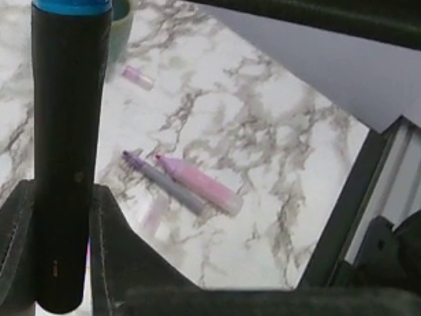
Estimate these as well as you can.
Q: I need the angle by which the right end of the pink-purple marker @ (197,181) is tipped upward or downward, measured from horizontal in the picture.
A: down by 32°
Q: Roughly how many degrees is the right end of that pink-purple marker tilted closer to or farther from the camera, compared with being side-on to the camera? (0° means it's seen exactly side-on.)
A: farther by 10°
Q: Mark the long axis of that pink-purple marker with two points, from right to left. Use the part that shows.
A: (240,208) and (156,156)
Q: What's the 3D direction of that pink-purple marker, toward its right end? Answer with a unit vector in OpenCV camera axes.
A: x=0.83, y=0.52, z=0.18
